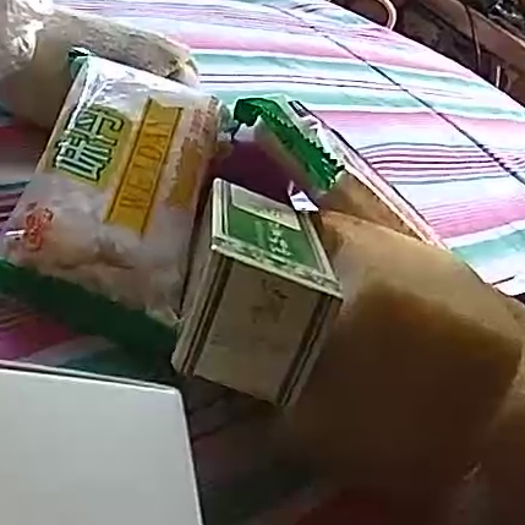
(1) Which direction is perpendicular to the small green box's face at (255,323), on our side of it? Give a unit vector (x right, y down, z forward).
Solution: (0.03, 0.34, -0.94)
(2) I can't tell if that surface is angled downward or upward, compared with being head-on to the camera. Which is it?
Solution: down
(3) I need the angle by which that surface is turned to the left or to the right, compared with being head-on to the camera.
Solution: right by 1 degree
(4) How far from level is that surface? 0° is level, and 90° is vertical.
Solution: 79 degrees
